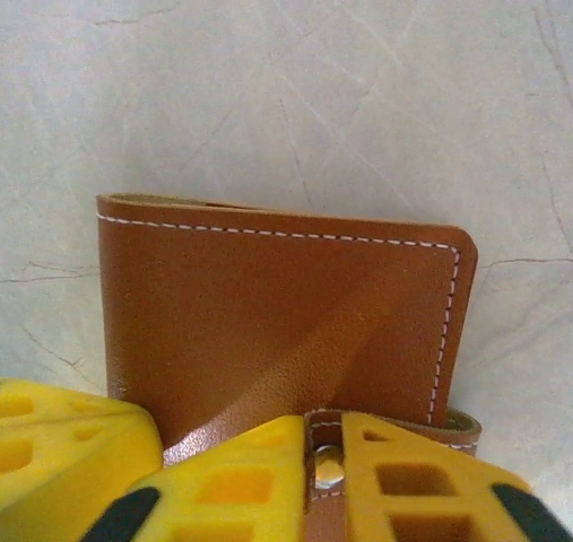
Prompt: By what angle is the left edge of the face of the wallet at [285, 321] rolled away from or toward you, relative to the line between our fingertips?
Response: 2° away

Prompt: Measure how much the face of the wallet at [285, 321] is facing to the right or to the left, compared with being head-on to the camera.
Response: 7° left

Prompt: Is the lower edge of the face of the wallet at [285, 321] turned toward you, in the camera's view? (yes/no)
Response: no

